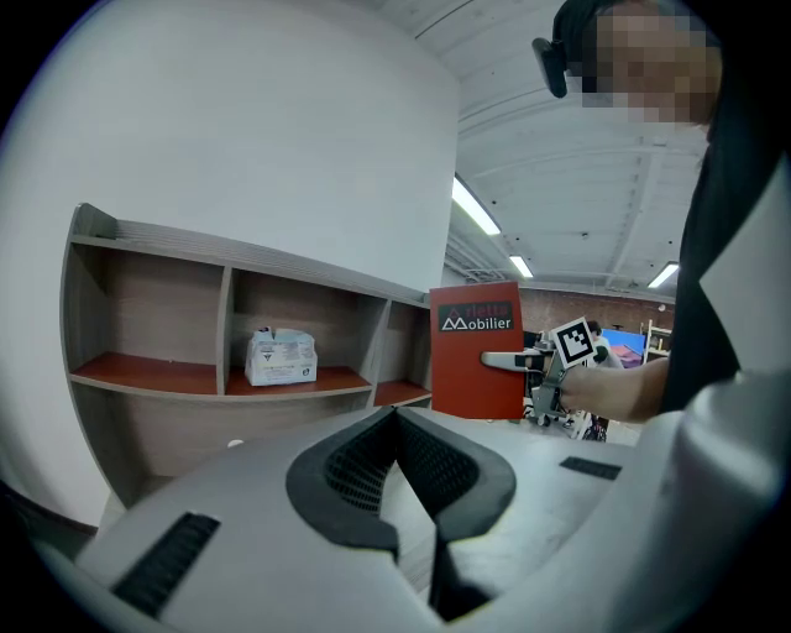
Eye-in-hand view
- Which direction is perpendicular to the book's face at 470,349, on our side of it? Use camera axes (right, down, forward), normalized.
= (-0.30, -0.12, -0.95)
